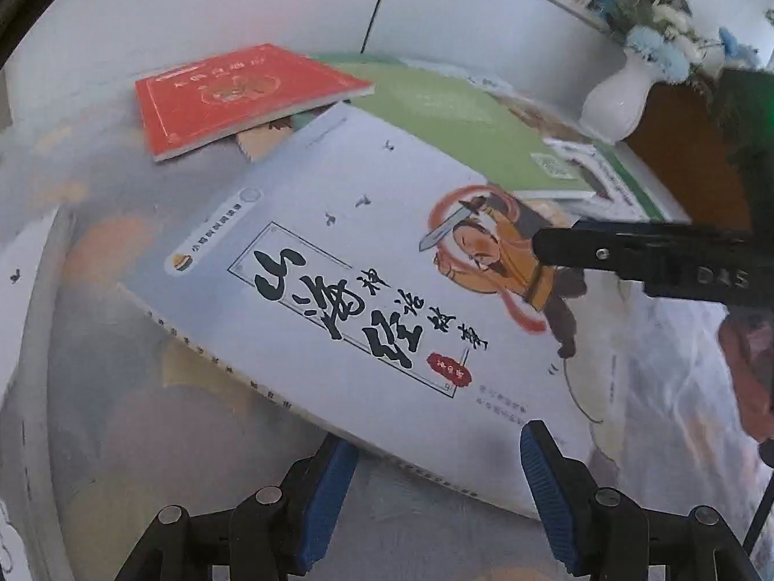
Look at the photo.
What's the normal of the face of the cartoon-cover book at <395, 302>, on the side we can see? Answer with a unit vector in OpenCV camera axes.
x=0.30, y=-0.51, z=-0.81
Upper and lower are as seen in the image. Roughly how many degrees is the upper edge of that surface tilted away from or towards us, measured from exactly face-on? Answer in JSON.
{"direction": "away", "degrees": 30}
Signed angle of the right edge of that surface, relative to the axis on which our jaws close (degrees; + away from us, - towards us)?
23
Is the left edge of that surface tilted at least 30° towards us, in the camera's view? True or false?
False.
